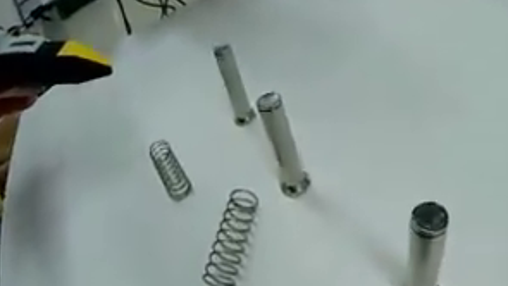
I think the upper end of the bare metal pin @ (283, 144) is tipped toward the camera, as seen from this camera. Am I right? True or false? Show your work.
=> Ends: upper (267, 93); lower (300, 195)
Axis, lower to upper (right, down, forward): (-0.30, -0.72, -0.63)
Result: true
